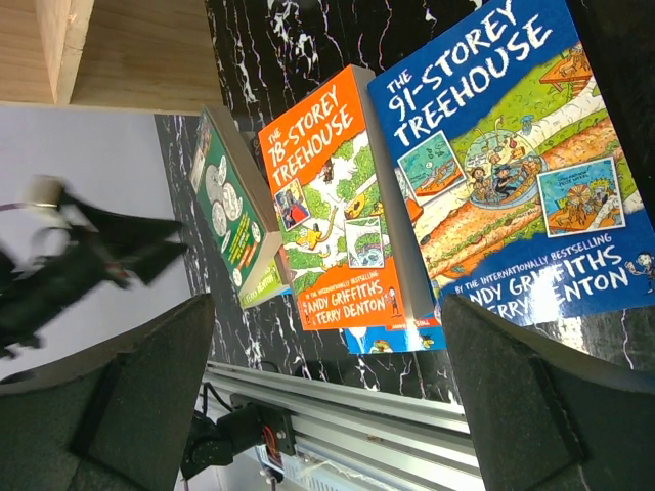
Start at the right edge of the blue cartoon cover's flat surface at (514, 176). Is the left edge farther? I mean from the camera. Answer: Yes
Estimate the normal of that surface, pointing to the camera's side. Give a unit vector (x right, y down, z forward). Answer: (-0.64, 0.11, -0.76)
